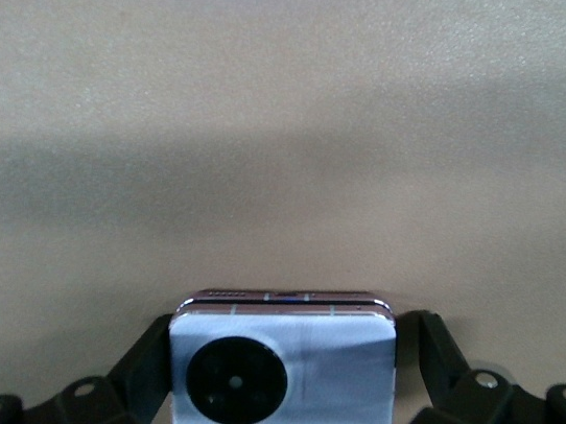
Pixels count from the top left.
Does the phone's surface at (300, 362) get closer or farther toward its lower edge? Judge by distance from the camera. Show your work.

Normal (right, down, forward): (-0.04, 0.17, -0.98)
Result: Farther

